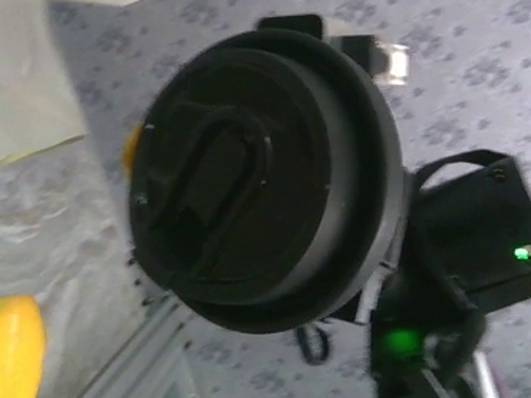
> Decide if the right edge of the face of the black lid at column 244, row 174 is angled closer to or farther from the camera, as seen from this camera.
Closer
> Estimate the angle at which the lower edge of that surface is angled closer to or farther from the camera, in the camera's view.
Closer by 6°
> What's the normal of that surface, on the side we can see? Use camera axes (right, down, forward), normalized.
[-0.57, -0.05, -0.82]
